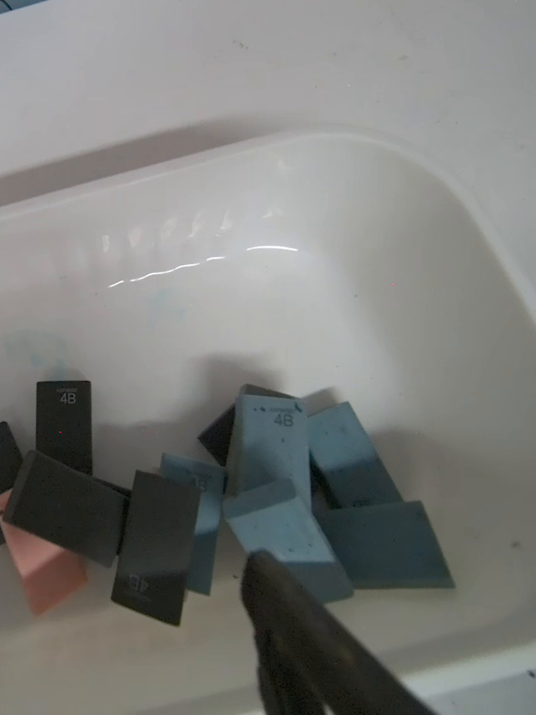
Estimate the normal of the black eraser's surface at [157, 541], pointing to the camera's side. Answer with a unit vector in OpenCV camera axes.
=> (0.25, -0.25, -0.93)
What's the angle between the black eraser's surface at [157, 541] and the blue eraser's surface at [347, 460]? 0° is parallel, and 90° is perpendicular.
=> 7 deg
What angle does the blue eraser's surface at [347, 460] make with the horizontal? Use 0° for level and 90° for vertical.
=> 2 deg
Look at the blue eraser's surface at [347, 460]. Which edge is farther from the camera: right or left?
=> right
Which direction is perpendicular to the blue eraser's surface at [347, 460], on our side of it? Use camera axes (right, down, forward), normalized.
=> (0.36, -0.26, -0.90)
